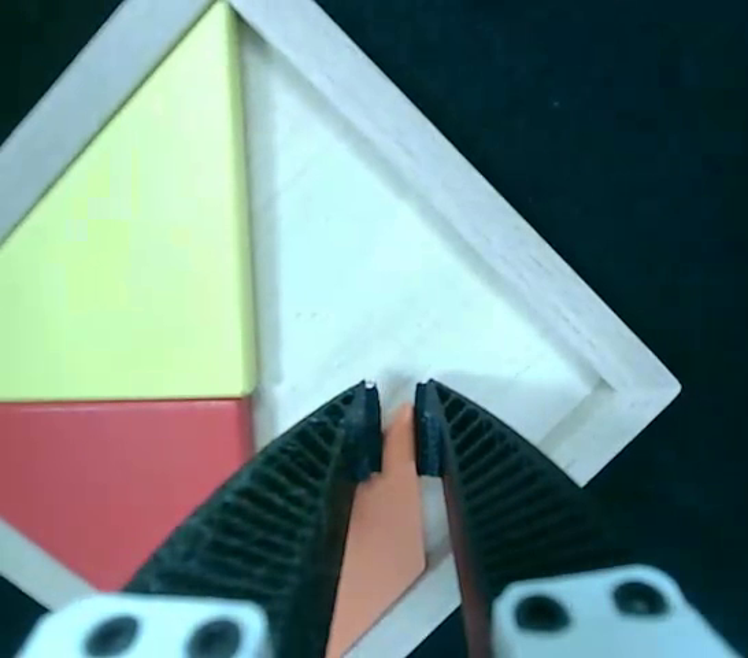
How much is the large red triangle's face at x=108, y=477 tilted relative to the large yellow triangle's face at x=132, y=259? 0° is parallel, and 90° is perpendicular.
1 degree
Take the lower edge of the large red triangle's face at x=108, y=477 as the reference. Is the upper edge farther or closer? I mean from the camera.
closer
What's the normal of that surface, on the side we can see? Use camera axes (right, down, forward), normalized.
x=-0.03, y=0.23, z=-0.97
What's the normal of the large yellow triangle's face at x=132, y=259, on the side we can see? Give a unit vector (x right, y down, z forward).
x=-0.04, y=0.22, z=-0.97
